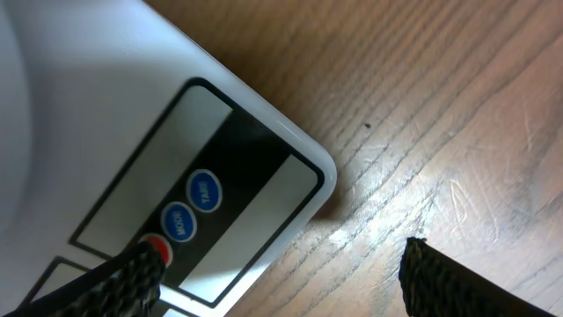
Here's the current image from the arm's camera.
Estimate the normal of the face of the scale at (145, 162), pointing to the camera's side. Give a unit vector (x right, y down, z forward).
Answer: (0.18, 0.30, -0.94)
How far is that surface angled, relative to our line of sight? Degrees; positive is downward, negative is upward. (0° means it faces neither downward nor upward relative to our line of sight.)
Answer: 19
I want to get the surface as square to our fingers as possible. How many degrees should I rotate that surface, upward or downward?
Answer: turn it 8° downward
